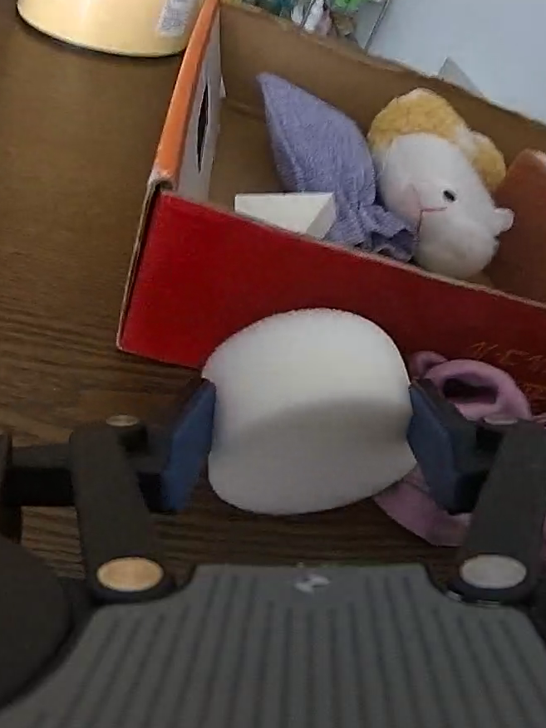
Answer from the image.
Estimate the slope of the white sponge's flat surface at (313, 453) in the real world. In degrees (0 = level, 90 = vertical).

86 degrees

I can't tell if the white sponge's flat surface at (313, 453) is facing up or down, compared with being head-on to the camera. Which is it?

down

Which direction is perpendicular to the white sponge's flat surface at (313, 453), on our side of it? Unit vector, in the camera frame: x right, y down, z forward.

x=0.05, y=0.69, z=-0.72

